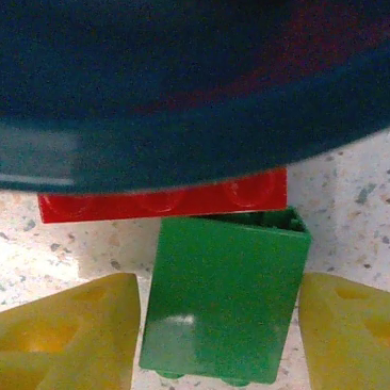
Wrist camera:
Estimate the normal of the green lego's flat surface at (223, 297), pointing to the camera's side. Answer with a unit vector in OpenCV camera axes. (-0.02, 0.36, -0.93)
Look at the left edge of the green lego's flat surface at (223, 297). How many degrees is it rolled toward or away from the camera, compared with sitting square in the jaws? Toward the camera by 1 degree.
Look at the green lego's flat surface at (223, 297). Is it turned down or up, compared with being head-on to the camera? Down.
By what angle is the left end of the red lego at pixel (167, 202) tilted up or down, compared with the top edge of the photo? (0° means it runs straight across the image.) Down by 5 degrees.
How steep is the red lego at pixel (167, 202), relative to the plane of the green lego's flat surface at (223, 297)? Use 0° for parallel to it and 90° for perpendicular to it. 4 degrees.
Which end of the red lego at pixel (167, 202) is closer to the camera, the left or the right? The right end.
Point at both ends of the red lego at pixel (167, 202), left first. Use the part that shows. (39, 213) and (288, 193)
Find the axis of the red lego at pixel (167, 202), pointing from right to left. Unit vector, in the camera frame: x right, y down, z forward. (-0.99, 0.08, 0.12)
